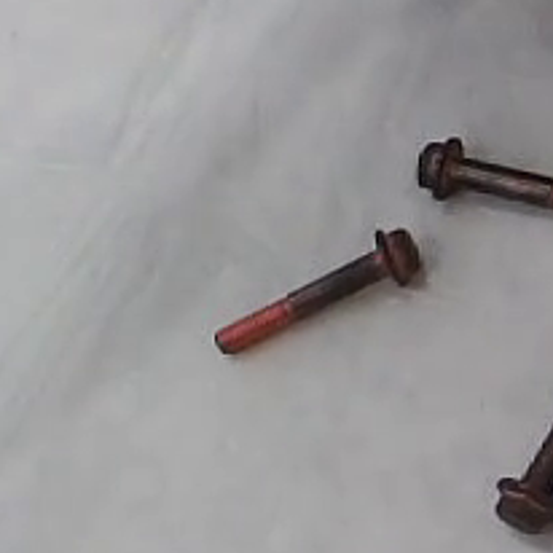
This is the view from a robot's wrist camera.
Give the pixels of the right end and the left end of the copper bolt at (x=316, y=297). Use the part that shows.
(x=415, y=245) and (x=218, y=347)

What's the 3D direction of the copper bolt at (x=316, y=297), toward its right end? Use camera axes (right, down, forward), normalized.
(0.86, -0.45, -0.25)

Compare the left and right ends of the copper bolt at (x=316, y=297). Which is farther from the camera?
the left end

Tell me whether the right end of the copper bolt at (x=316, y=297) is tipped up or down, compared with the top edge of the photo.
up

